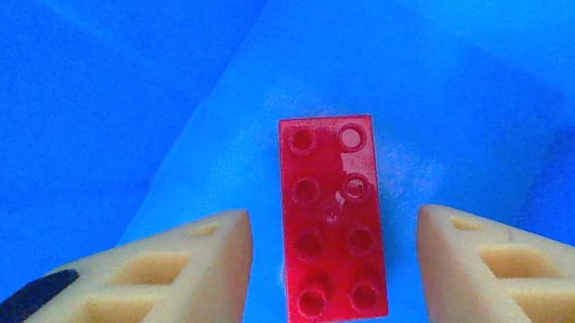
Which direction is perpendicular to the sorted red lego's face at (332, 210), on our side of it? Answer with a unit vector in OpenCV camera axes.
x=-0.04, y=0.02, z=-1.00
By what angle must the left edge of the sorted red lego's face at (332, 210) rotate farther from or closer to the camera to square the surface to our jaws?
Turn it farther from the camera by 4°
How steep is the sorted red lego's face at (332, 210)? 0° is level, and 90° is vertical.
1°
